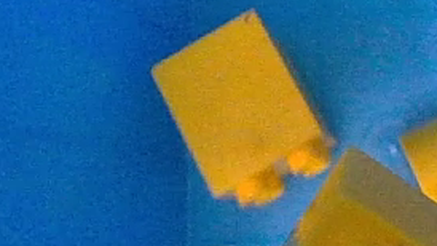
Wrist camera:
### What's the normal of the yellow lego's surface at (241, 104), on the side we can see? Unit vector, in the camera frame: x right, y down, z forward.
x=-0.31, y=-0.14, z=-0.94

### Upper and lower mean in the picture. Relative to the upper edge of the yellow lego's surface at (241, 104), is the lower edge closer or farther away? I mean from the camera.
Closer.

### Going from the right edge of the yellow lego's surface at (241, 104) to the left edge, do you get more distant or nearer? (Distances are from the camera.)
More distant.

